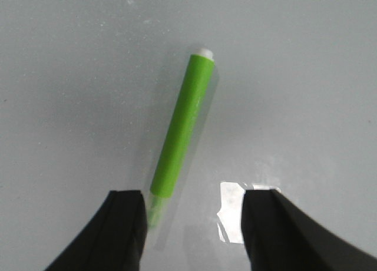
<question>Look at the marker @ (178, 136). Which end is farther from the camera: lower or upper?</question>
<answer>the lower end</answer>
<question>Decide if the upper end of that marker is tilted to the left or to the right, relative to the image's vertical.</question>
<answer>to the right</answer>
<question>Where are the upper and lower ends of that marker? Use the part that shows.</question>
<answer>(205, 48) and (151, 225)</answer>
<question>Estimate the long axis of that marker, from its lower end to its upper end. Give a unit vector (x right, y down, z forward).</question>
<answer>[0.29, -0.95, -0.13]</answer>
